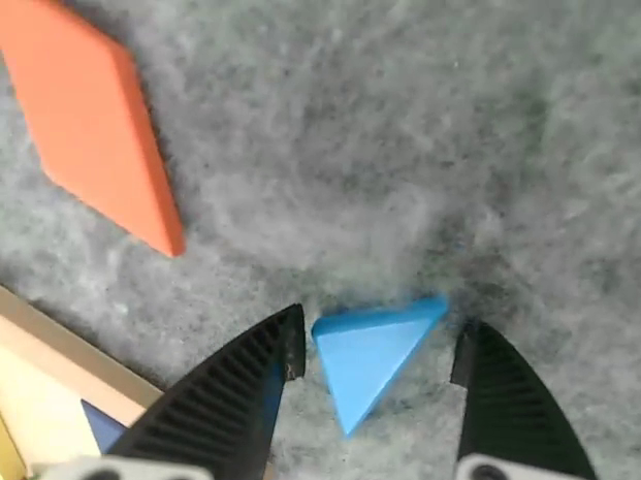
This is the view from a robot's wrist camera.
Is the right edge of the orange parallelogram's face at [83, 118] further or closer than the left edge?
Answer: closer
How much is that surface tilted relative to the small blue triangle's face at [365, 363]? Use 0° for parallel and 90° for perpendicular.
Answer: 1°
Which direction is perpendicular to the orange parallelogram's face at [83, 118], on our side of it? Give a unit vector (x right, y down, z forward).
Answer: [-0.18, 0.30, -0.94]
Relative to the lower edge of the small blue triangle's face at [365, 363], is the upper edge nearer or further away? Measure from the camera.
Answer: nearer
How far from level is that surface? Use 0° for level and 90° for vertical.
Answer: 1°
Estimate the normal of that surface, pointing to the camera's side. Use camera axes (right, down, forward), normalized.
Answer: [-0.18, 0.28, -0.94]
